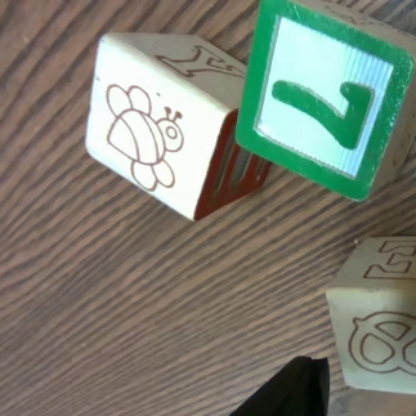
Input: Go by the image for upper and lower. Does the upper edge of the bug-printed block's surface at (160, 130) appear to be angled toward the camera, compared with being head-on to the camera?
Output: yes
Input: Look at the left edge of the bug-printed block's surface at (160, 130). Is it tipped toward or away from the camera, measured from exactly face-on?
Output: away
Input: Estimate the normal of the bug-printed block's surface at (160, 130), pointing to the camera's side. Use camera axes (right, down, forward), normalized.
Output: x=-0.61, y=0.34, z=-0.72
